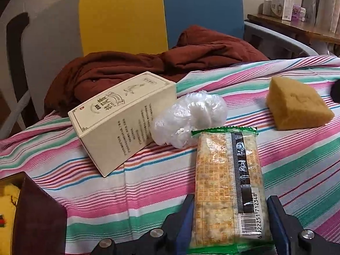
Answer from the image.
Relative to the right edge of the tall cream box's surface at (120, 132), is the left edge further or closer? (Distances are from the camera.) Closer.
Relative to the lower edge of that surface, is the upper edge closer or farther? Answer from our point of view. Closer.
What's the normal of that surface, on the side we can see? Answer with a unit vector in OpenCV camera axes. [0.62, 0.40, -0.68]
